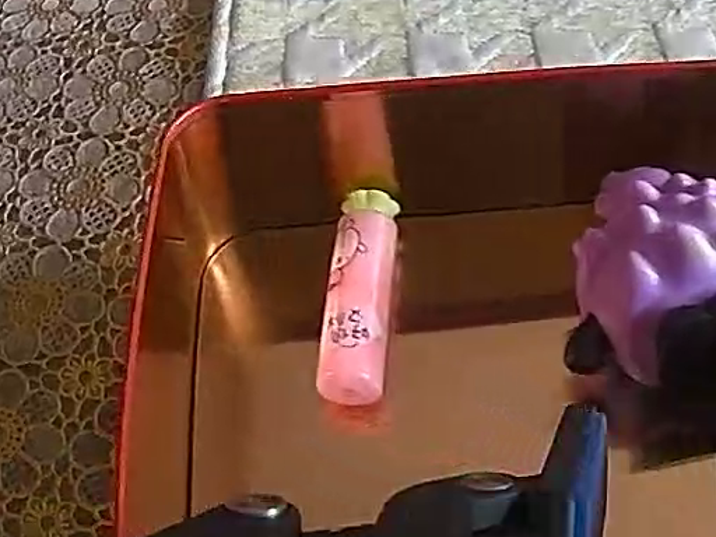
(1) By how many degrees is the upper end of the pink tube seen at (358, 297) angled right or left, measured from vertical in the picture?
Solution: Right by 6 deg
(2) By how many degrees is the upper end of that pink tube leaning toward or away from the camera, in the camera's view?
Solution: Away from the camera by 33 deg
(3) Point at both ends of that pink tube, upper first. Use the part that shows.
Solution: (370, 189) and (348, 406)
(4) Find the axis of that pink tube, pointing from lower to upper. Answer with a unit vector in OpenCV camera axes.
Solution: [0.10, -0.82, 0.56]
